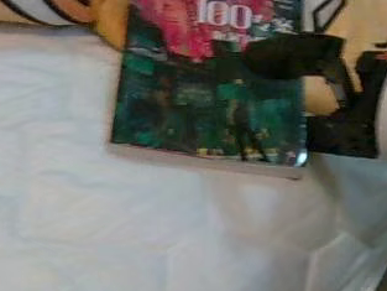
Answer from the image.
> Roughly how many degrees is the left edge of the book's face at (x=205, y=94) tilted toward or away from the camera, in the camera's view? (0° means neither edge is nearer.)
Toward by 9 deg.
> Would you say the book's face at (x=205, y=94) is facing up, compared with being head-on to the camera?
Yes.
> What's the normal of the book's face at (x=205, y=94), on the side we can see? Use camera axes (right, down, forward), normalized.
(0.10, -0.54, -0.84)
